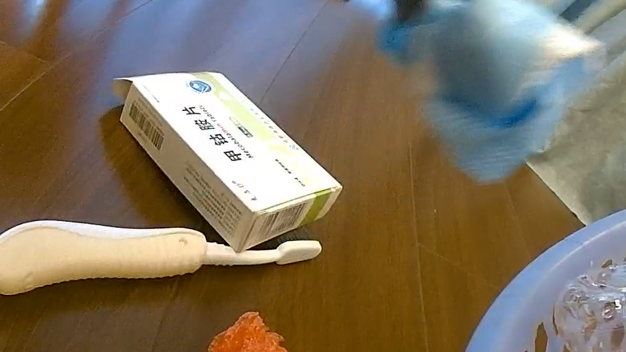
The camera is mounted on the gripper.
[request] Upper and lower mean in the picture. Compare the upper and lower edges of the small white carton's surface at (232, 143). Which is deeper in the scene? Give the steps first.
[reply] Normal (right, down, forward): (0.43, -0.77, -0.48)
Result: upper
